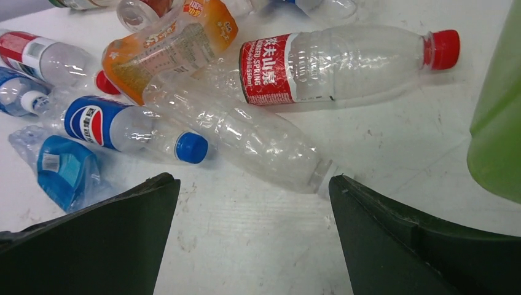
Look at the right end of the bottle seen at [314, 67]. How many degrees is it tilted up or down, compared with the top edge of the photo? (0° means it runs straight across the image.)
7° up

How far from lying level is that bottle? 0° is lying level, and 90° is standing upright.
6°

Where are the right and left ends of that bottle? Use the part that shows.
[459, 50] and [195, 83]

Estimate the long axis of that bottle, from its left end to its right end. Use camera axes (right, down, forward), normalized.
[0.98, -0.08, -0.17]

